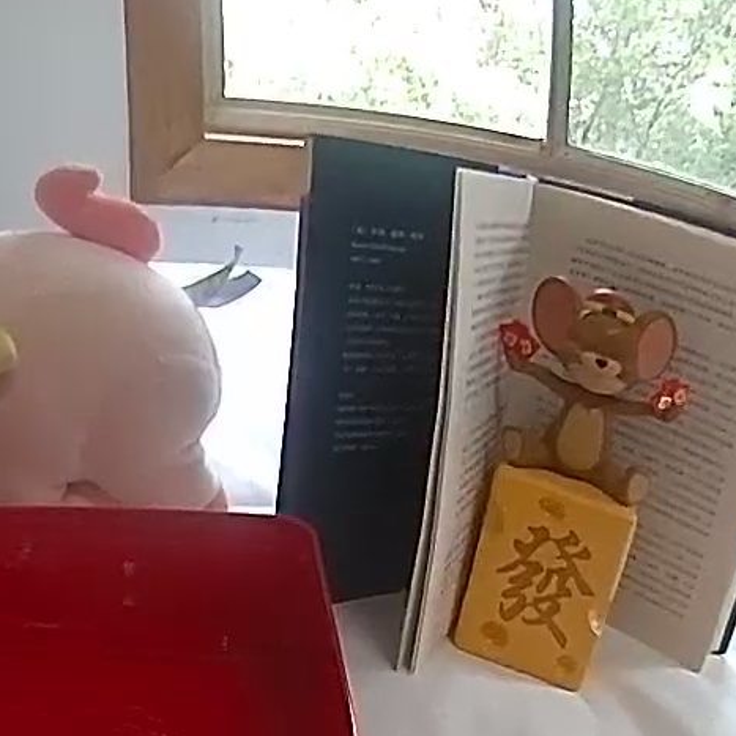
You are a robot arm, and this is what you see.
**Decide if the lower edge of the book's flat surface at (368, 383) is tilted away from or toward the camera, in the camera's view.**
away

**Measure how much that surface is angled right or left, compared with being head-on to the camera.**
right by 37°

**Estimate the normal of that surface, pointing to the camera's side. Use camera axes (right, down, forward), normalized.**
[0.57, 0.28, -0.77]

